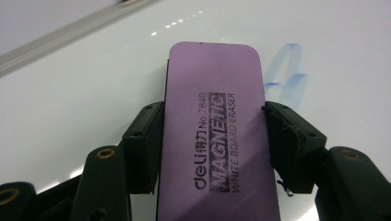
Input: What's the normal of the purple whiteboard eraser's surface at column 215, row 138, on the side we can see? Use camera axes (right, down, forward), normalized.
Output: x=0.06, y=-0.38, z=-0.92
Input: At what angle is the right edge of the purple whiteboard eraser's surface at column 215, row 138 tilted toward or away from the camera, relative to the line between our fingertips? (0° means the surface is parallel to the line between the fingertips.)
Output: away by 4 degrees
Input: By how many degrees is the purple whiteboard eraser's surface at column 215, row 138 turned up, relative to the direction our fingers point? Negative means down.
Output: 40
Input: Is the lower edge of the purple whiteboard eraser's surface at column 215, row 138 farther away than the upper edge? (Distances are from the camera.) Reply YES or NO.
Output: NO
